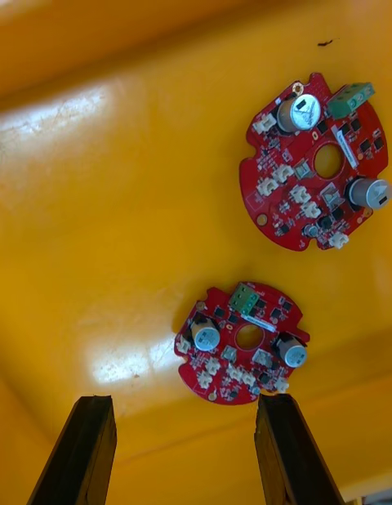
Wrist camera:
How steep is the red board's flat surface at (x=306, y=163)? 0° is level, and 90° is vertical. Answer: 10 deg
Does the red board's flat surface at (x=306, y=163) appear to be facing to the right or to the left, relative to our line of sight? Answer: to the right
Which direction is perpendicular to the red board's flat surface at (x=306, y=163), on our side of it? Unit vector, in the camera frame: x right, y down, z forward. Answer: x=0.25, y=0.27, z=-0.93
